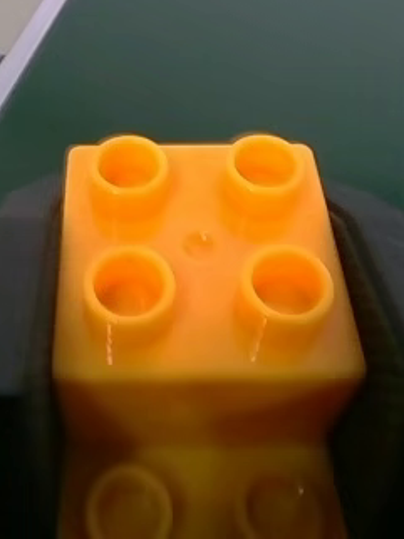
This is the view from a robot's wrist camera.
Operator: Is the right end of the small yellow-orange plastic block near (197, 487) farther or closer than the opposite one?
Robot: Farther.
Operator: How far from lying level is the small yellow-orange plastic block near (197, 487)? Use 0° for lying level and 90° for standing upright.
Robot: 5 degrees.
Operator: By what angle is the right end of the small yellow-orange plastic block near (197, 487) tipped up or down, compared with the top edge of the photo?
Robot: 2 degrees up.
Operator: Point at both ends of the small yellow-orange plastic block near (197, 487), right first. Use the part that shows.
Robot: (337, 482) and (60, 491)
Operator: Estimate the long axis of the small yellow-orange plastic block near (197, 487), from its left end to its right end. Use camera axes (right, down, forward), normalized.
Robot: x=0.98, y=-0.02, z=0.19
